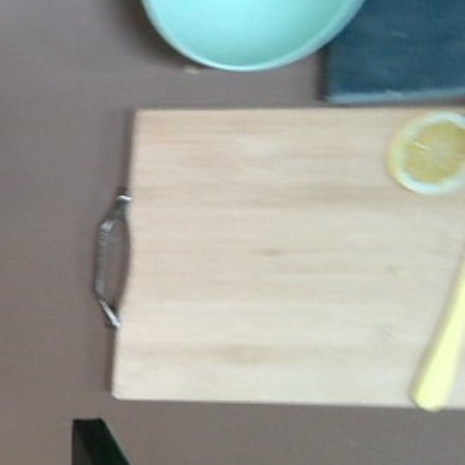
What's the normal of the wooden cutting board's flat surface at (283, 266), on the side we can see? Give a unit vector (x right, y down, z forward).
(0.33, 0.36, -0.87)

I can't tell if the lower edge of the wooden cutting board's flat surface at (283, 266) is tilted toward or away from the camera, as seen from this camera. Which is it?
away

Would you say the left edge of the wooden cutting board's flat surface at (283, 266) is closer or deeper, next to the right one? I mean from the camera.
closer

